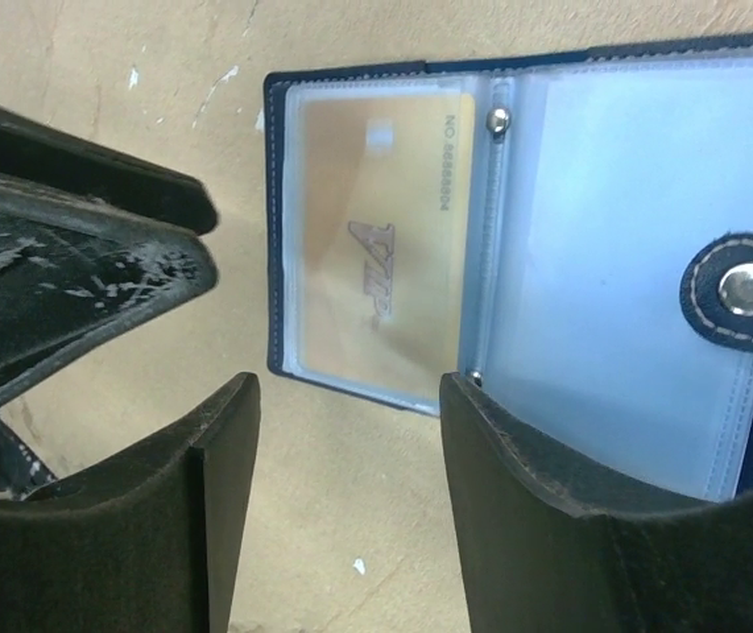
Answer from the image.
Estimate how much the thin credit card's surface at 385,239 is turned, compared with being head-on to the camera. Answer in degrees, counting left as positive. 30
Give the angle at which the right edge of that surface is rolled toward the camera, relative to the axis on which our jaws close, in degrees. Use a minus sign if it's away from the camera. 33
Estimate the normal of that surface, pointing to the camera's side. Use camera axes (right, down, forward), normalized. [-0.51, 0.18, -0.84]
